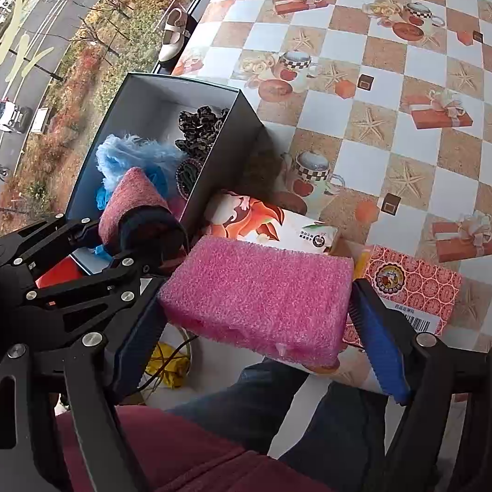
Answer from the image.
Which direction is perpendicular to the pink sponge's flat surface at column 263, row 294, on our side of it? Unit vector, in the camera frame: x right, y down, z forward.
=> [-0.11, -0.76, -0.65]
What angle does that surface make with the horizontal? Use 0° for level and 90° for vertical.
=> 49°
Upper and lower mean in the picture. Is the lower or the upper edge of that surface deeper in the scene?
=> the upper edge
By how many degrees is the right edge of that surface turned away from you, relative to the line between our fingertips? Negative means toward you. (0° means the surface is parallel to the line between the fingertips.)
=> -5
